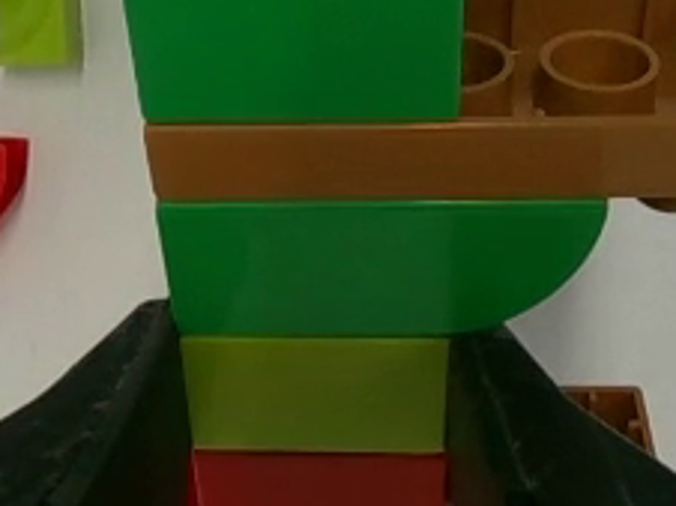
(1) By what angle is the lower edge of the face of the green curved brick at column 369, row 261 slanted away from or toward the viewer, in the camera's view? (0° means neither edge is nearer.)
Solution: 38 degrees away.
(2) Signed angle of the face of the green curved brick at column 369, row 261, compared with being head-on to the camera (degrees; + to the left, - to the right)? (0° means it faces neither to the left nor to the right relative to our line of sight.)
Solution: 4
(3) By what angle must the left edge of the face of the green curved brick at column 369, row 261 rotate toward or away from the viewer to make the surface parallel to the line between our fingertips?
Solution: Turn it 3 degrees toward the viewer.
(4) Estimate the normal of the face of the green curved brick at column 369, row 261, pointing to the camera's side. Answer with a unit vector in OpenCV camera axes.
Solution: x=-0.07, y=0.61, z=-0.79
